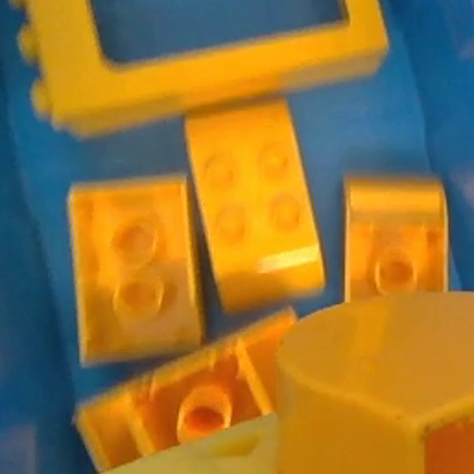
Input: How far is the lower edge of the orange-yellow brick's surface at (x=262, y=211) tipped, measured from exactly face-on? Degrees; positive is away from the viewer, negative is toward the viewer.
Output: -7
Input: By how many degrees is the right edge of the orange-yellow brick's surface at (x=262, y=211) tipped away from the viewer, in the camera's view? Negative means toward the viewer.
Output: -1
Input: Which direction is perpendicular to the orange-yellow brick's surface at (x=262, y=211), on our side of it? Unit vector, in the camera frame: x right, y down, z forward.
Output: [-0.05, -0.09, -0.99]
